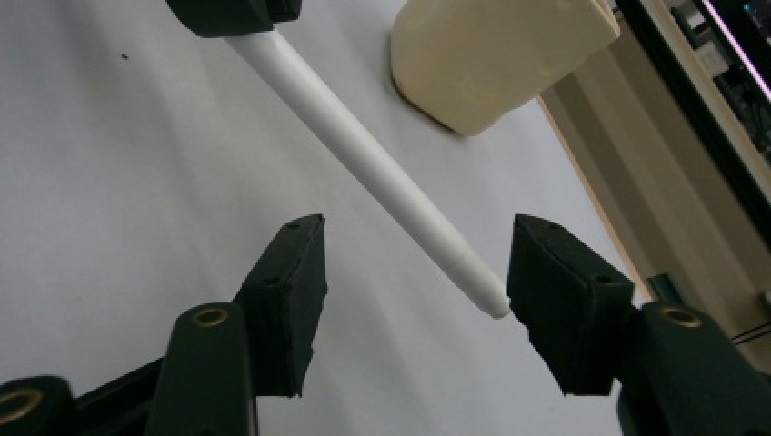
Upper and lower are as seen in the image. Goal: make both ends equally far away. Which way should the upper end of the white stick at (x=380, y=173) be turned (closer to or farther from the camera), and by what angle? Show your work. Ends: upper (x=243, y=22); lower (x=506, y=312)
Axis, lower to upper (right, down, forward): x=-0.66, y=-0.71, z=-0.25
Result: Turn it 11° farther from the camera.
